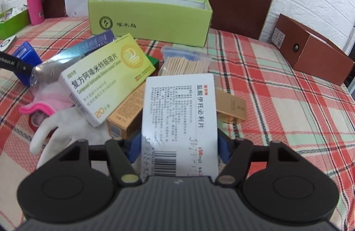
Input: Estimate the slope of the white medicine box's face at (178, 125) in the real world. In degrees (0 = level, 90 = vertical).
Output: 30°
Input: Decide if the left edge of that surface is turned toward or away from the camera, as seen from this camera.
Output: Away
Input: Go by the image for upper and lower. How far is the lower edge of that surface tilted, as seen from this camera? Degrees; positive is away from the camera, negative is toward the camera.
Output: -9
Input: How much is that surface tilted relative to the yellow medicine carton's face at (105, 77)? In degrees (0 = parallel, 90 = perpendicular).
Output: 58°
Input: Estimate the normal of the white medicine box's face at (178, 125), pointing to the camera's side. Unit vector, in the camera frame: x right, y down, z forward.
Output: (-0.19, -0.21, -0.96)
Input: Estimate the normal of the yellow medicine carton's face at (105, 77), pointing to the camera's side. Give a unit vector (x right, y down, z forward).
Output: (0.73, -0.23, -0.65)
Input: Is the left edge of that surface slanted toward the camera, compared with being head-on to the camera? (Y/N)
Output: Y
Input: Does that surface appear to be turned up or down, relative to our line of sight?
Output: Up
